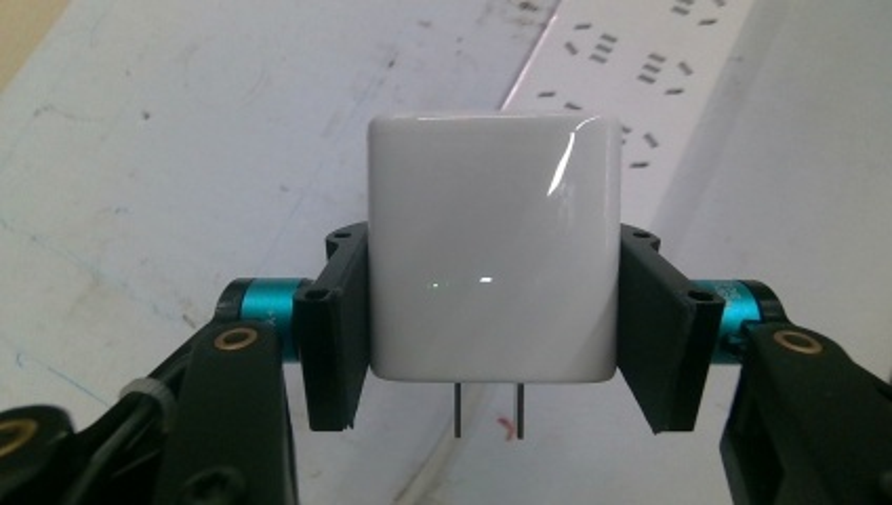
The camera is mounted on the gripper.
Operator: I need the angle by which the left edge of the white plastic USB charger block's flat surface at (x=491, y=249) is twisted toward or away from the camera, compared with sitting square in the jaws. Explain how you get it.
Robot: Normal (right, down, forward): (-0.05, 0.08, -1.00)
Line between the fingertips: (1.00, 0.01, 0.00)
Result: 3° away from the camera
